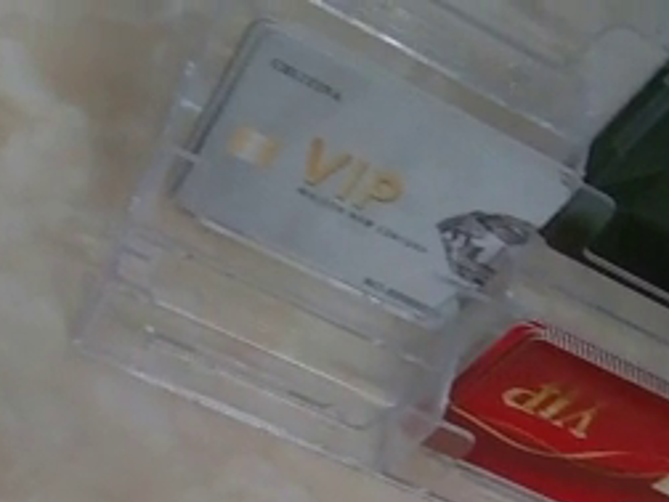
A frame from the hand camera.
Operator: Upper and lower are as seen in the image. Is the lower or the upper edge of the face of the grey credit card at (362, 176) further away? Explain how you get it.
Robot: Normal (right, down, forward): (-0.04, 0.64, -0.77)
Result: The lower edge.
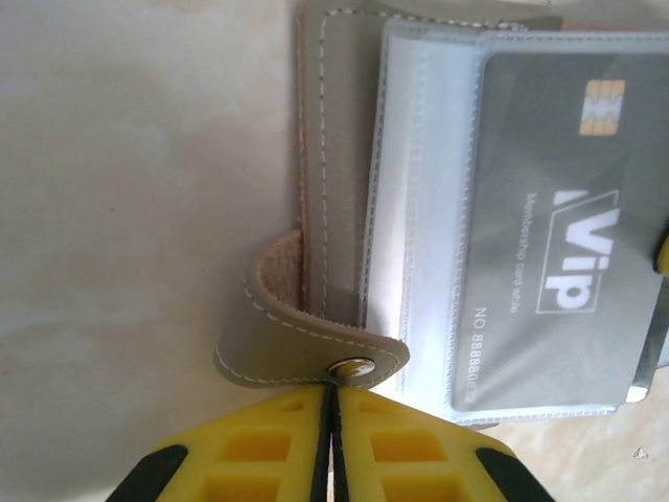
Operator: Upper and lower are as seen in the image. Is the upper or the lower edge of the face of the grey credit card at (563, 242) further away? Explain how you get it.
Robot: Normal (right, down, forward): (0.16, 0.29, -0.94)
Result: The lower edge.
